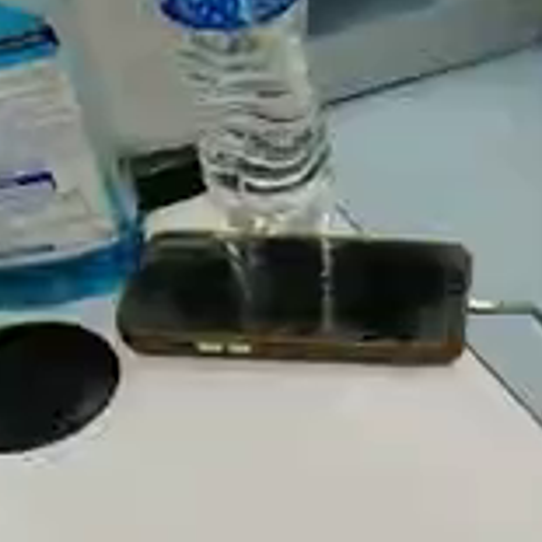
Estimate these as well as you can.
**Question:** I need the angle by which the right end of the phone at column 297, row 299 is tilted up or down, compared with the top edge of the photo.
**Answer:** Down by 5°.

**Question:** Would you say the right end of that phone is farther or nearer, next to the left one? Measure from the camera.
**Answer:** Nearer.

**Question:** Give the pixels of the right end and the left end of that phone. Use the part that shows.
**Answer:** column 468, row 314 and column 114, row 284

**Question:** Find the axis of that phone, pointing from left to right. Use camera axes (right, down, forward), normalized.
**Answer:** x=0.95, y=0.02, z=-0.30

